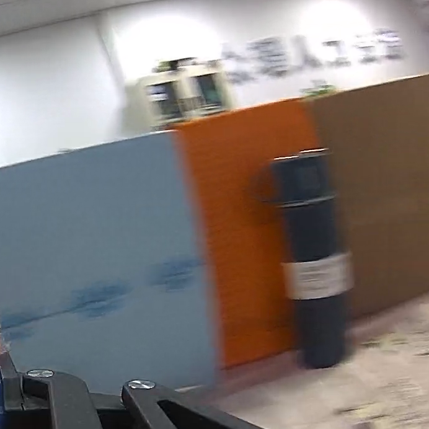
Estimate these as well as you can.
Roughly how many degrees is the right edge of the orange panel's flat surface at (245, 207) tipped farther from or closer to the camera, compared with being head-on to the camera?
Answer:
farther by 21°
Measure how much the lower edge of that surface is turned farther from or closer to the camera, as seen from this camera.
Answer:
farther by 1°
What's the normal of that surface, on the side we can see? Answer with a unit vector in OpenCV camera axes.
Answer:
x=0.30, y=0.04, z=-0.95
